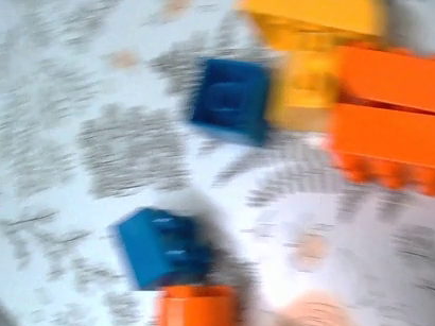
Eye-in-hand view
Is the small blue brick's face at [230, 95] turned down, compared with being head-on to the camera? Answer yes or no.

no

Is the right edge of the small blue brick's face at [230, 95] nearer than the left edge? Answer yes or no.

yes

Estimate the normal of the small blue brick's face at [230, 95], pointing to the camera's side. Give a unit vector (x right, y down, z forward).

[-0.49, -0.27, -0.83]

